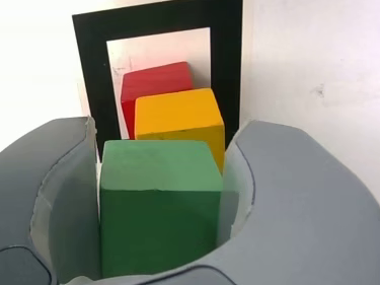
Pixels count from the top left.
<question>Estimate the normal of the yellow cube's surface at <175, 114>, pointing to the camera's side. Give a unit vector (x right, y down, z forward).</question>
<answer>x=-0.03, y=-0.82, z=-0.57</answer>
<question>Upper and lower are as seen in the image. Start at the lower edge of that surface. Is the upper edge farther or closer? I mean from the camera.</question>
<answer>Farther.</answer>
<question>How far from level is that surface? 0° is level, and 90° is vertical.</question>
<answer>87 degrees.</answer>
